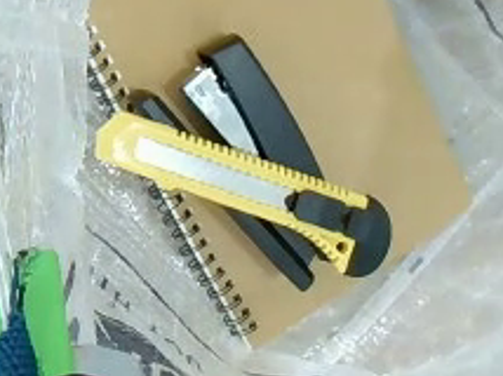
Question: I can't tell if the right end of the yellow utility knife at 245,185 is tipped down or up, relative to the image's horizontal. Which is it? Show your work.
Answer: Ends: right 391,244; left 100,126
Result: Down.

